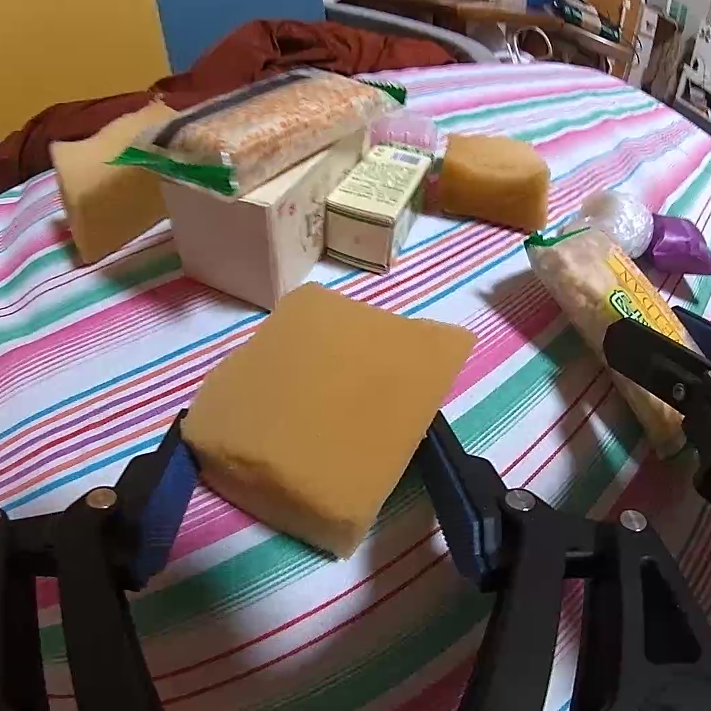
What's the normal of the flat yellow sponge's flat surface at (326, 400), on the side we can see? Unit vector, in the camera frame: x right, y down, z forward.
[0.09, -0.58, -0.81]

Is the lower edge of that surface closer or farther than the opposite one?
Closer.

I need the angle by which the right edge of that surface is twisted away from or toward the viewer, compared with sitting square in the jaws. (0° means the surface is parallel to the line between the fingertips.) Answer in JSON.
{"direction": "toward", "degrees": 1}

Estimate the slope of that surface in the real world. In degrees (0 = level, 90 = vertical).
2°.

